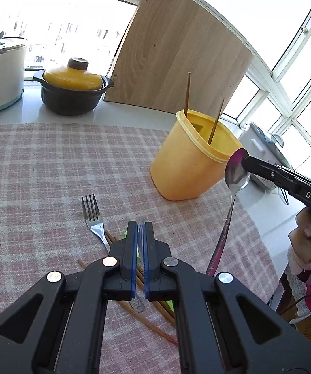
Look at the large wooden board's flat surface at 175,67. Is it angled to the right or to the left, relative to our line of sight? Right.
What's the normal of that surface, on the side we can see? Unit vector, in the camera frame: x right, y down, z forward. (0.45, 0.74, -0.50)
